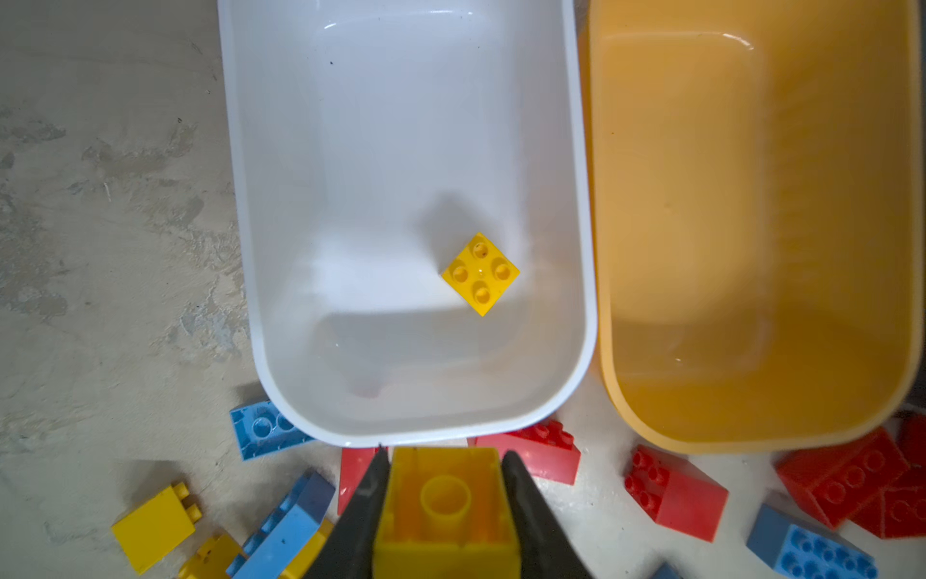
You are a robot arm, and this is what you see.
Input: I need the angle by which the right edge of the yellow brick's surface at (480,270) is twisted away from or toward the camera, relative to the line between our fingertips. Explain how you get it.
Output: Normal (right, down, forward): (-0.04, 0.00, -1.00)
Line between the fingertips: (1.00, 0.00, 0.04)
Result: 4° toward the camera.
